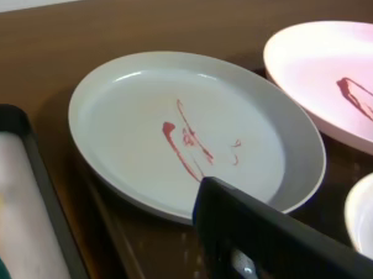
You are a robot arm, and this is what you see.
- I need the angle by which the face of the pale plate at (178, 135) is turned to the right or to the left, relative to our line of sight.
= 14° right
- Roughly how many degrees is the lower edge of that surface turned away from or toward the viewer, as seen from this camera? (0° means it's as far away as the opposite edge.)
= 43° toward
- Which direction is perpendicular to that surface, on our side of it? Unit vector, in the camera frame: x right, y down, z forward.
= [0.20, -0.66, -0.72]
